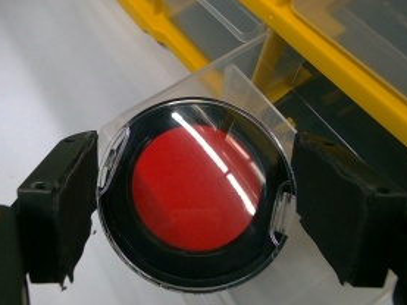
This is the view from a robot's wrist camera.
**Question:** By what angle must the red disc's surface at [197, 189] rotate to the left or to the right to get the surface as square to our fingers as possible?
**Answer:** turn it 6 degrees right

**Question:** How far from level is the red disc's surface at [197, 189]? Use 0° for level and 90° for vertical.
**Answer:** 9 degrees

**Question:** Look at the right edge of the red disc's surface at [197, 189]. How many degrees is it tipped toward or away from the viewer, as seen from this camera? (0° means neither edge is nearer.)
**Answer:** 1 degree away

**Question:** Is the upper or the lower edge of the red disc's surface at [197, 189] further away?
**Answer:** upper

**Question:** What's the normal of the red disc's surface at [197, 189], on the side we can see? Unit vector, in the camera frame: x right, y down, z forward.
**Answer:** (0.04, -0.25, -0.97)

